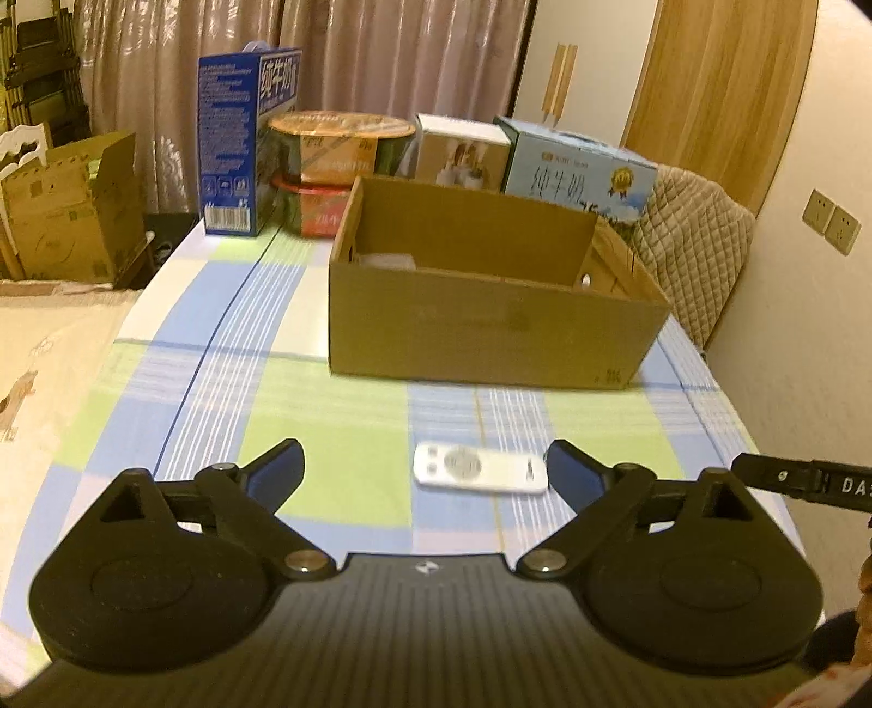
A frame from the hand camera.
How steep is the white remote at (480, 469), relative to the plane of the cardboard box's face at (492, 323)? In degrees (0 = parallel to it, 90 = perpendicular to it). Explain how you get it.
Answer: Ends: left (413, 459); right (548, 478)
Axis, right to left (right, down, forward): [-0.98, -0.18, -0.06]
Other normal: [0.05, 0.70, -0.71]
Result: 8 degrees
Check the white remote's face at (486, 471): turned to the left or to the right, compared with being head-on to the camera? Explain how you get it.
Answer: Normal (right, down, forward): [0.18, -0.71, -0.68]
Result: right
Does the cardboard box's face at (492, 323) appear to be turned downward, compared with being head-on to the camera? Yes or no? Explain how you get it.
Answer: Normal (right, down, forward): [0.05, 0.70, -0.71]
Result: yes
